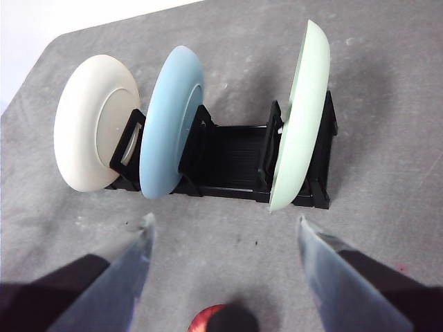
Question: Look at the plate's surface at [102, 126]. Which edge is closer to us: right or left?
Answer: the left edge

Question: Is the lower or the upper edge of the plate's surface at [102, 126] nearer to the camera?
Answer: the upper edge

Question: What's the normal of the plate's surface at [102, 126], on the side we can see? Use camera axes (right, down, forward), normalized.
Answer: x=0.96, y=0.22, z=-0.16

